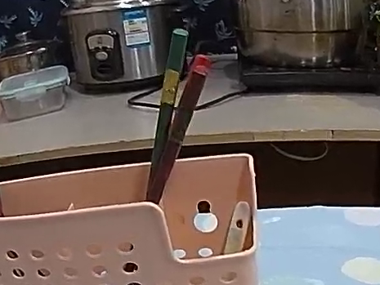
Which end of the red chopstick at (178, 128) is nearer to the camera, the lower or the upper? upper
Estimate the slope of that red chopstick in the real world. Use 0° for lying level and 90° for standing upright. 63°
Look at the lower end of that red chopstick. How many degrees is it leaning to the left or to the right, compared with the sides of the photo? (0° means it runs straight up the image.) 20° left
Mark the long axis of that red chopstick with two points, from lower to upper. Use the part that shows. (151, 202) and (206, 55)
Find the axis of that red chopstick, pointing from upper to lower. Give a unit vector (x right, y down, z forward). [-0.33, 0.87, 0.37]
